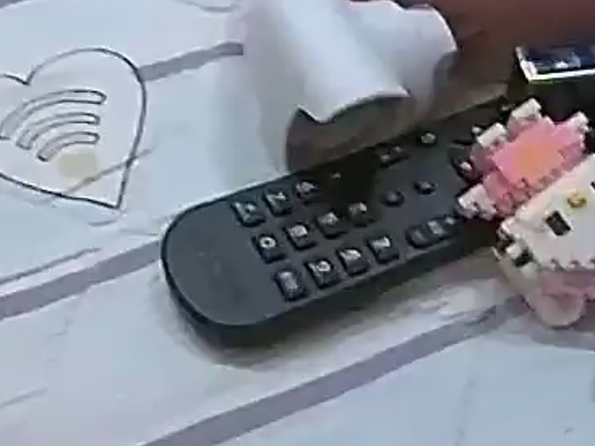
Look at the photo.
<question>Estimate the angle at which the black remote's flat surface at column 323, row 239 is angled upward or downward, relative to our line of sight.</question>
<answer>37° up.</answer>
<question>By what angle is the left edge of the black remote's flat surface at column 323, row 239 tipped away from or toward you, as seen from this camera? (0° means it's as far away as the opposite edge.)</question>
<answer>2° toward.</answer>
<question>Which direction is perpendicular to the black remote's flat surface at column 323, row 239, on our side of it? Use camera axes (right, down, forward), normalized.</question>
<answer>x=0.01, y=-0.61, z=-0.79</answer>
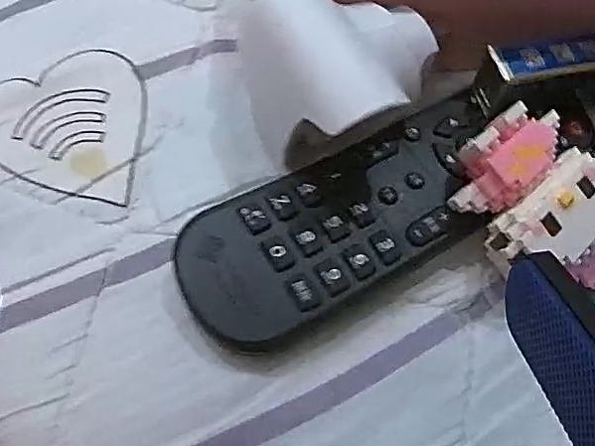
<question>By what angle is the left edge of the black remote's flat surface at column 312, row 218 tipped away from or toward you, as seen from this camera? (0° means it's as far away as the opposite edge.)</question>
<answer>6° toward.</answer>
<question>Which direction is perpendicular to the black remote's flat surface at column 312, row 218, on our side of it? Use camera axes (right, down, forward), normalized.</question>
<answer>x=0.07, y=-0.47, z=-0.88</answer>
